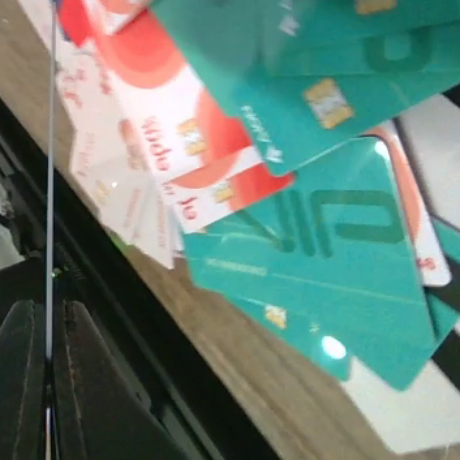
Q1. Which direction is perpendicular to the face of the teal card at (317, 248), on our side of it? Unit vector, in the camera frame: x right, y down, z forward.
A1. [-0.65, 0.43, -0.63]

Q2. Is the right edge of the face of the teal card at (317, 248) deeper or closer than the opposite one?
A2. closer

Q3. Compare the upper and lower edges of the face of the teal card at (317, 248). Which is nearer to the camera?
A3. upper

